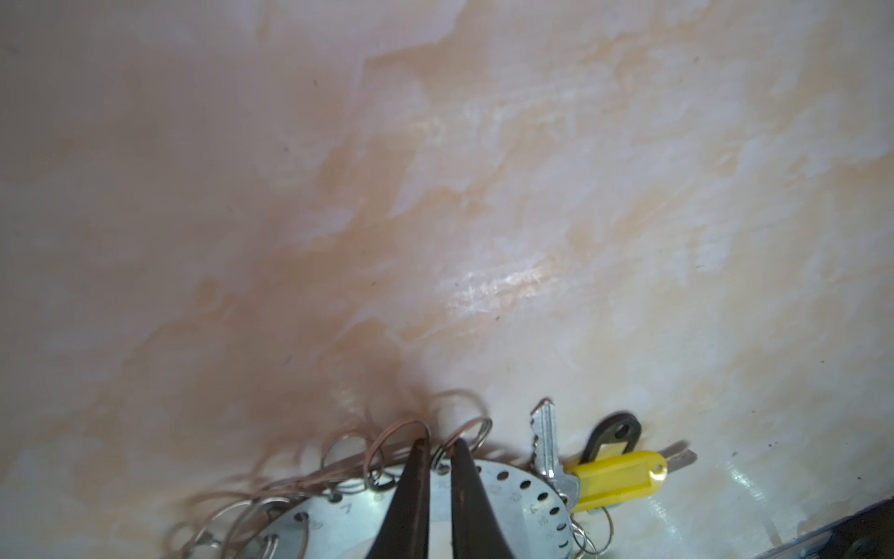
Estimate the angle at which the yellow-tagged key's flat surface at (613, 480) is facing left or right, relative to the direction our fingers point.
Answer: 1 degree right
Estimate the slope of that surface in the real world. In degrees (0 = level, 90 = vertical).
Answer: 10 degrees
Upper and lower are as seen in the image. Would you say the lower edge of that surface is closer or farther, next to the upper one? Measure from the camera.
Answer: Farther
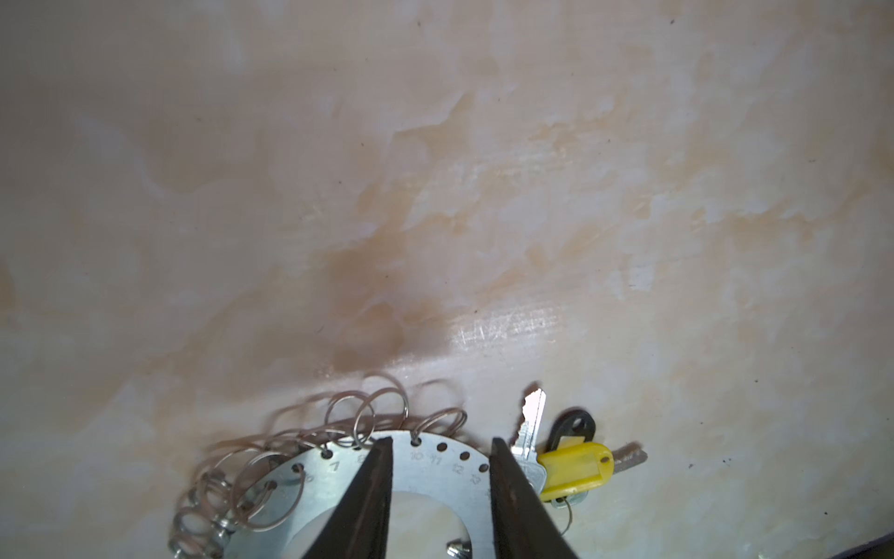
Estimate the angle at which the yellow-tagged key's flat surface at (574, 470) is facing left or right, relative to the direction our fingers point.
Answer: 1 degree right
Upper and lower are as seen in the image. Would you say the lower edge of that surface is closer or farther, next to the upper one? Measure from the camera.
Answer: Farther
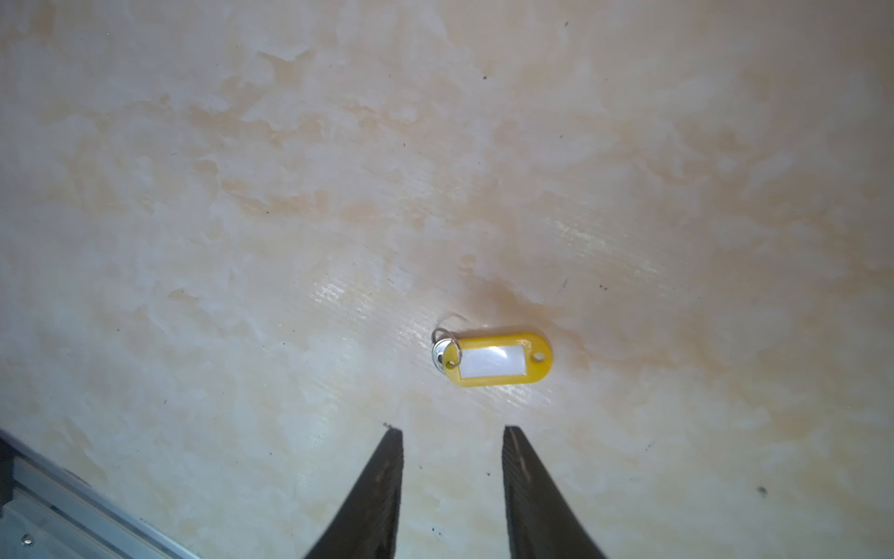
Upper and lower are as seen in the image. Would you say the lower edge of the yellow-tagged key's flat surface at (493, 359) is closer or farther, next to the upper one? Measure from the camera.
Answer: Farther
